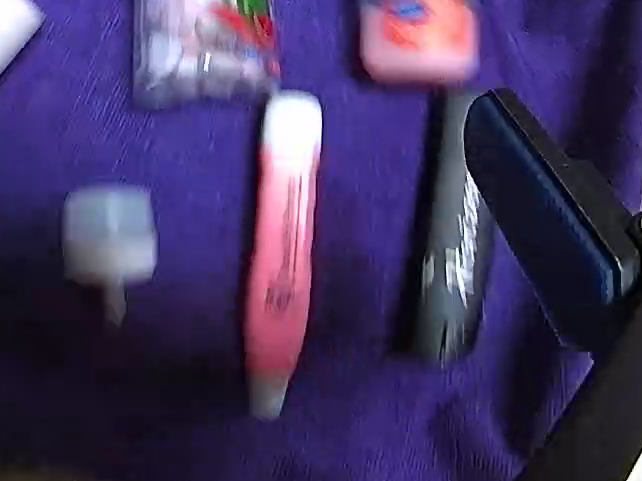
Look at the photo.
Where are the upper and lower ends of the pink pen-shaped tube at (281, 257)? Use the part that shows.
(291, 92) and (267, 418)

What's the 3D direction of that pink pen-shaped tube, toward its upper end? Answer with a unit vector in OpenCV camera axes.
x=0.04, y=-1.00, z=-0.05

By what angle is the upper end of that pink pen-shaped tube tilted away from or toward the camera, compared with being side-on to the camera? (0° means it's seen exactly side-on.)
toward the camera by 5°

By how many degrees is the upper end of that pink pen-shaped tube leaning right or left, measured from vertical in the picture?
right by 4°

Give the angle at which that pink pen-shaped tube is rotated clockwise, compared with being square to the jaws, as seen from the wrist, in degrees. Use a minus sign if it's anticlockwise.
6

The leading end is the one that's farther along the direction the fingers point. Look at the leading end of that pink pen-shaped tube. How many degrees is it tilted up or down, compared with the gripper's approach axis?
up by 48°

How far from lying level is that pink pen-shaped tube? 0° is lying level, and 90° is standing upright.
3°

